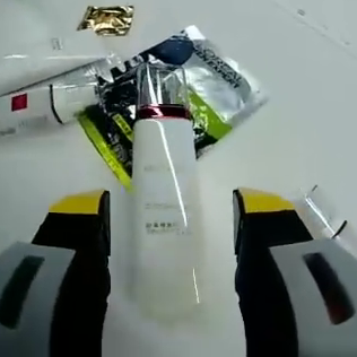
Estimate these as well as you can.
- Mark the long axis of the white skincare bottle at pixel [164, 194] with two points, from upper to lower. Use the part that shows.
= [163, 63] and [168, 321]
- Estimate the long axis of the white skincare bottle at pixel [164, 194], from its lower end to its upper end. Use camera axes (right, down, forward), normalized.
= [-0.04, -0.95, 0.30]
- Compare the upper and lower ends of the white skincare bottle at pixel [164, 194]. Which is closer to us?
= lower
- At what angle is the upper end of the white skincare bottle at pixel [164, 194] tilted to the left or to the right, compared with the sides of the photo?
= left by 1°
